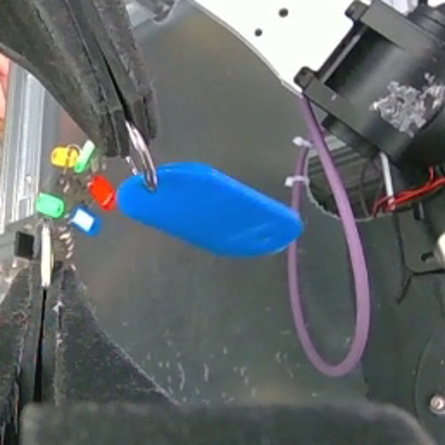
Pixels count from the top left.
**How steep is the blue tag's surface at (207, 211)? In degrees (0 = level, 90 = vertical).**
78°

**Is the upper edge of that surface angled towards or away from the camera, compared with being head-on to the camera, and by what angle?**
42° towards the camera

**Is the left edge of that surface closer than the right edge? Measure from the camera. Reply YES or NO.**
YES

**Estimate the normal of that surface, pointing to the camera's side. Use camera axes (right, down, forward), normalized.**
(0.28, 0.65, -0.70)

